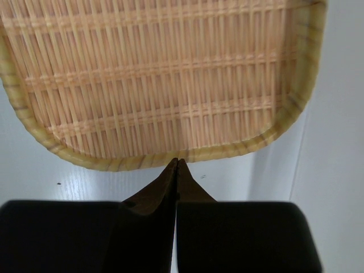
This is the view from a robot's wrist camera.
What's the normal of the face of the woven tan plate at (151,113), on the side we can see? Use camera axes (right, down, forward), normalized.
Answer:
(0.18, 0.23, -0.96)
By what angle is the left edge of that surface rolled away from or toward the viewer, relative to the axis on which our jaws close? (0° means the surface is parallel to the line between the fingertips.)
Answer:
12° toward.
